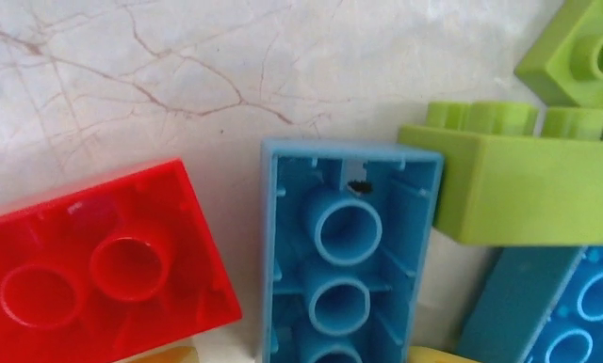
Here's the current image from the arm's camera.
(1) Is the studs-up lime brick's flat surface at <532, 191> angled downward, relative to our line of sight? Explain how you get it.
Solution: Normal (right, down, forward): [0.15, 0.21, -0.97]
Result: Yes
